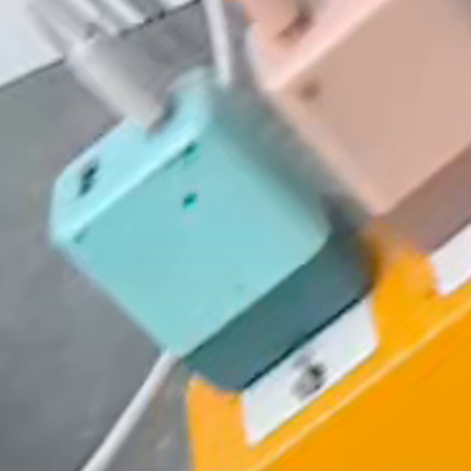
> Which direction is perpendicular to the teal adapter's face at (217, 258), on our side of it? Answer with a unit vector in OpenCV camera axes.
[-0.03, 0.48, -0.88]
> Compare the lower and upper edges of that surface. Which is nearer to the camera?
Upper.
